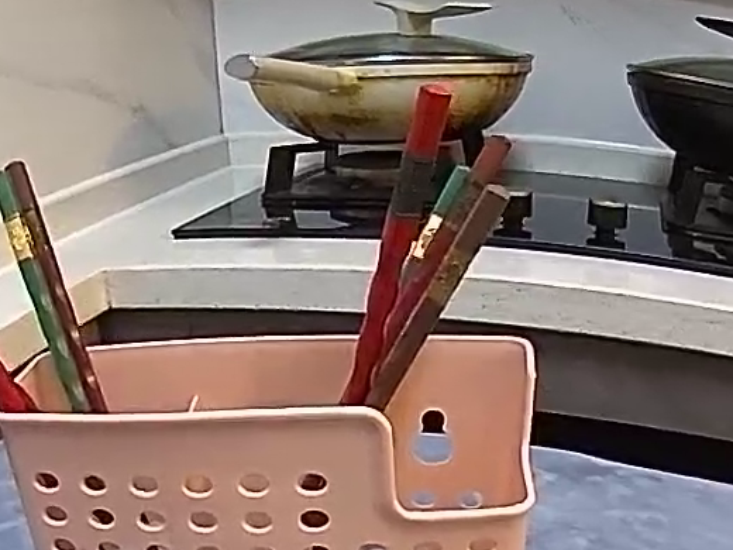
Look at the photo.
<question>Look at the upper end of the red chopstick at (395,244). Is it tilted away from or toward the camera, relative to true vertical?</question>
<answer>toward</answer>
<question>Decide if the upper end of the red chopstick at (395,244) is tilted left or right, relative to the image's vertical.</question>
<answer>right</answer>
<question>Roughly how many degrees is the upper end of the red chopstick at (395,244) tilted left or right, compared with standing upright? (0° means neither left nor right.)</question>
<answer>right by 14°</answer>
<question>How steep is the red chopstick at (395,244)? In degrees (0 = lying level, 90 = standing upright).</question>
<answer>74°</answer>
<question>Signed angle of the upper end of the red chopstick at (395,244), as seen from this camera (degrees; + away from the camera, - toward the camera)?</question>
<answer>-23</answer>
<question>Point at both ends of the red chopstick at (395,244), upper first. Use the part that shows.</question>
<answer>(439,85) and (353,406)</answer>
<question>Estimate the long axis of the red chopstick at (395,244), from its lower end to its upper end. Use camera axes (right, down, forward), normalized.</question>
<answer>x=0.21, y=-0.88, z=-0.42</answer>
